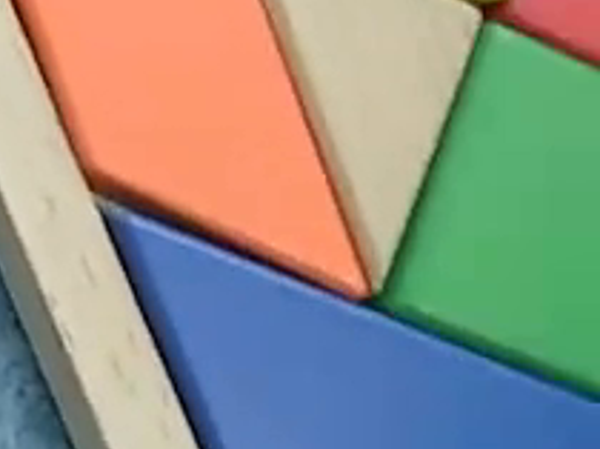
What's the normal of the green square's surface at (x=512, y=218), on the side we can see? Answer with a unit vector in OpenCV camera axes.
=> (0.53, -0.05, -0.84)
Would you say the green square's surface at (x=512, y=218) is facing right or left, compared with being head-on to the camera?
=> right
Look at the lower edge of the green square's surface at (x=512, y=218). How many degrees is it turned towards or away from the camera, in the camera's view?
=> 4° towards the camera
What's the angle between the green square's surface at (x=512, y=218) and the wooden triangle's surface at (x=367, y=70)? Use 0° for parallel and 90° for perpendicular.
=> 1°
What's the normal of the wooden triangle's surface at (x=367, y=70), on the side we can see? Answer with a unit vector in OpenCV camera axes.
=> (0.54, -0.07, -0.84)
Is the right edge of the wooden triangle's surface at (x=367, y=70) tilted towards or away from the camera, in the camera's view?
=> away from the camera
